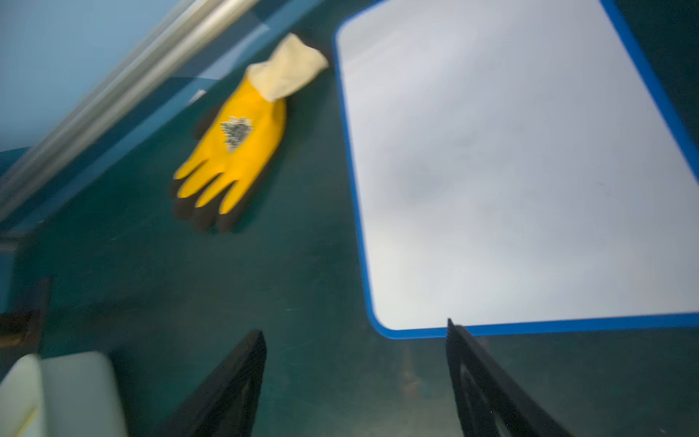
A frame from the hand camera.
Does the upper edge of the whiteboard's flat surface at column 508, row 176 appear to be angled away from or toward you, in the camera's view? away from me
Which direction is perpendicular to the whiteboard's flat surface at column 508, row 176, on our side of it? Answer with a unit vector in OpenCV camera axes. (-0.40, -0.20, -0.90)
